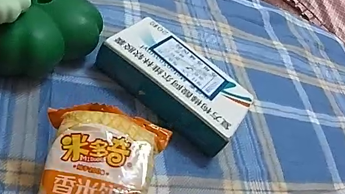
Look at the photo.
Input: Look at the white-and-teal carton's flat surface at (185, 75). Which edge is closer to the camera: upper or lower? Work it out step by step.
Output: Normal (right, down, forward): [0.41, -0.63, -0.65]
Result: Lower.
